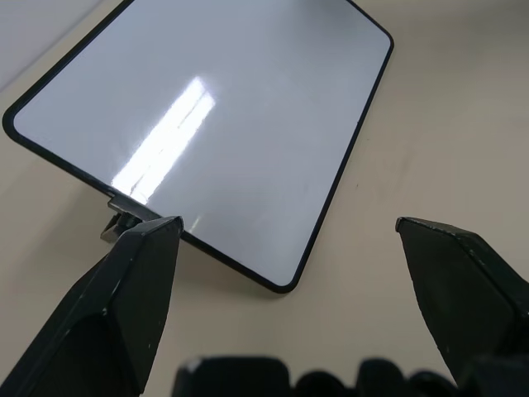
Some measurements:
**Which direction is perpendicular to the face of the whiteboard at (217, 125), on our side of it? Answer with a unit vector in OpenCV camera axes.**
x=0.40, y=-0.24, z=-0.89

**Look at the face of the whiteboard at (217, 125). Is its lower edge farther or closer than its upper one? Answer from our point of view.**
Closer

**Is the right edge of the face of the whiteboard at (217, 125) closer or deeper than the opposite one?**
Deeper

